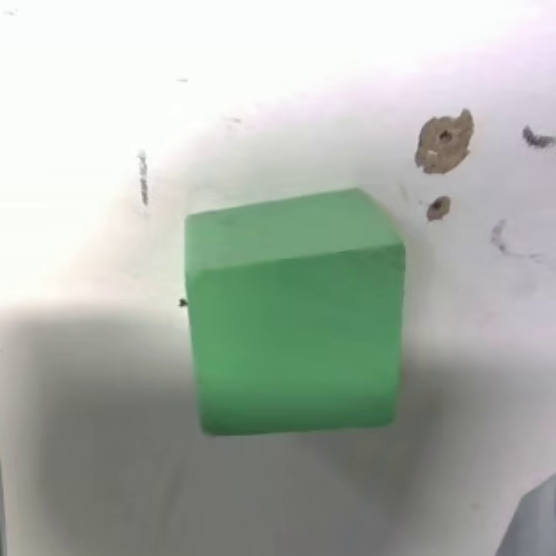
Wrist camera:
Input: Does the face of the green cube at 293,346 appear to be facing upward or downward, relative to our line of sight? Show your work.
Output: Normal (right, down, forward): [0.11, 0.32, -0.94]
Result: Down.
